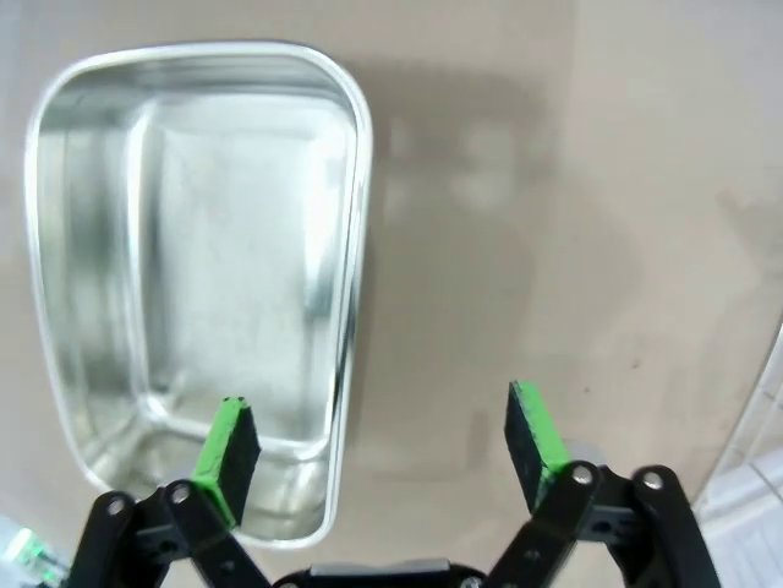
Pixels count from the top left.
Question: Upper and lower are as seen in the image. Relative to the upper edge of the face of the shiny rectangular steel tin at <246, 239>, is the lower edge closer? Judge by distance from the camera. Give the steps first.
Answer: Normal (right, down, forward): x=-0.07, y=0.31, z=-0.95
Result: no

